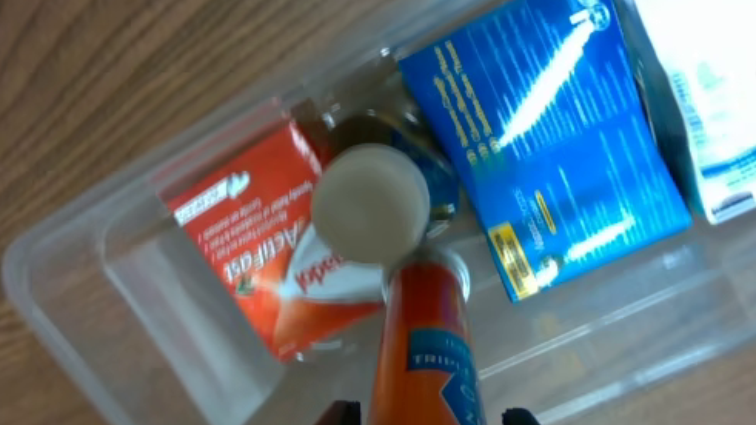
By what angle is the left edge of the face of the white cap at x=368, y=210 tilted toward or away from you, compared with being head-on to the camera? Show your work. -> Normal (right, down, forward): [-0.11, 0.25, -0.96]
Result: Away by 8°.
